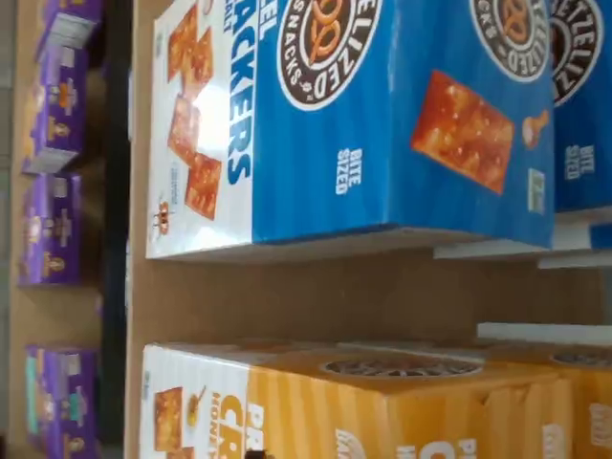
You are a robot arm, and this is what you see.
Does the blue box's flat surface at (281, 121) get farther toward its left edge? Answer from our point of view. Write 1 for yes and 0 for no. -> 1
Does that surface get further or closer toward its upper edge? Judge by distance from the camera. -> further
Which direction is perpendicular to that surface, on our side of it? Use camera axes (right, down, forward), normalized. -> (-0.82, -0.11, -0.55)
